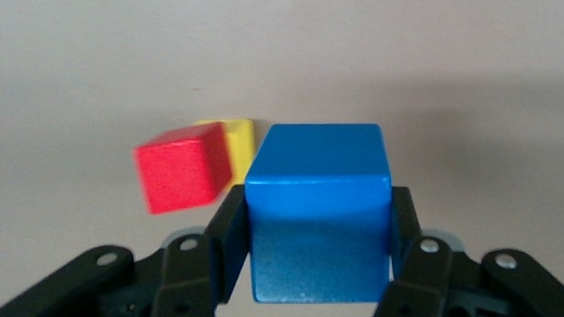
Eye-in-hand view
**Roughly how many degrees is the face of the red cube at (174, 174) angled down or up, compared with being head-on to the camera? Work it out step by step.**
Normal (right, down, forward): [-0.17, 0.31, -0.94]
Result: 21° down.

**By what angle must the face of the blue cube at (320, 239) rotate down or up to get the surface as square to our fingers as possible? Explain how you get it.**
Normal (right, down, forward): [-0.13, 0.36, -0.92]
Fingers: [0.15, -0.34, 0.93]
Result: Turn it 1° up.

